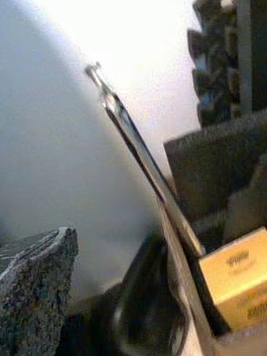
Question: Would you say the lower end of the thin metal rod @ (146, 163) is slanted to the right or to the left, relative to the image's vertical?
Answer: right

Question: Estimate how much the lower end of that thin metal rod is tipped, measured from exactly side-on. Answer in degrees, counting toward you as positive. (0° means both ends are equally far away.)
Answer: -27

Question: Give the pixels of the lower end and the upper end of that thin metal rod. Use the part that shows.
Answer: (201, 256) and (90, 64)

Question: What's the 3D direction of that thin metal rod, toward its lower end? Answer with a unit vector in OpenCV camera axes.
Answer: (0.47, 0.77, 0.44)

